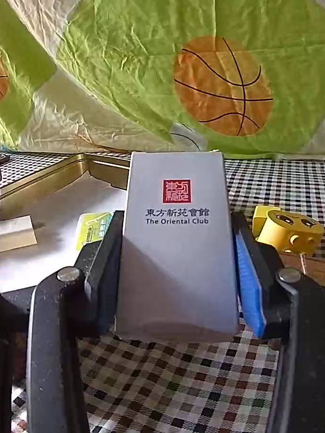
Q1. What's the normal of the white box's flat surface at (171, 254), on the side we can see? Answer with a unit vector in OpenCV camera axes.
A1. [-0.10, -0.42, -0.90]

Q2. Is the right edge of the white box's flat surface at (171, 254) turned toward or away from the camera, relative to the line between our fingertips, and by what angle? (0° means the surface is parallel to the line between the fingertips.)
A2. 3° toward

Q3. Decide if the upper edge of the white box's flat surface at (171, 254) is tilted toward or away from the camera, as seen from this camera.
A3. Away

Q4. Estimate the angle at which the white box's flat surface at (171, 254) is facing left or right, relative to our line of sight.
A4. 4° left

